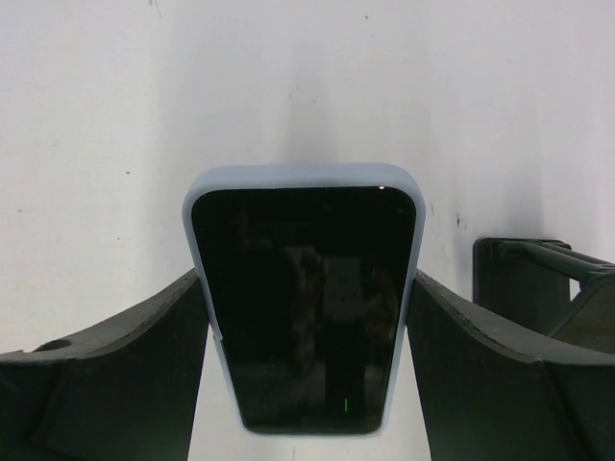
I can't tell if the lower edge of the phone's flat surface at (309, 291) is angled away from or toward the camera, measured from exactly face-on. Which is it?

away from the camera

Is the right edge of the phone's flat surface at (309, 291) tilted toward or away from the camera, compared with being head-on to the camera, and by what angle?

0 degrees

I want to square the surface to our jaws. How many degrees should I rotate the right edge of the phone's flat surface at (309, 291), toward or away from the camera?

turn it 1 degree toward the camera

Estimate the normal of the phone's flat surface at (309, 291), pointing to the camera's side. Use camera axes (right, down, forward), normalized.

x=0.00, y=0.53, z=-0.85

